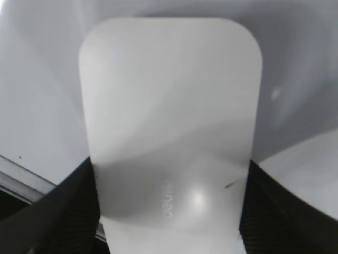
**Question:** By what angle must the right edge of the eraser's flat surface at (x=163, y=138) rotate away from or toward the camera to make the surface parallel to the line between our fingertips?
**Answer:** turn it away from the camera by 5°

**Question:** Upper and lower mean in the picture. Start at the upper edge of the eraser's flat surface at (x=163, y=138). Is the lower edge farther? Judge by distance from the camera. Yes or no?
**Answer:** yes

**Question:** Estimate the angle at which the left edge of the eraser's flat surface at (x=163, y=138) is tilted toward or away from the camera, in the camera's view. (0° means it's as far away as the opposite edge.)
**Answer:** away by 6°

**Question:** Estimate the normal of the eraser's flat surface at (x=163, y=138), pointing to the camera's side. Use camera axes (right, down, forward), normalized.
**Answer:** [-0.07, 0.41, -0.91]

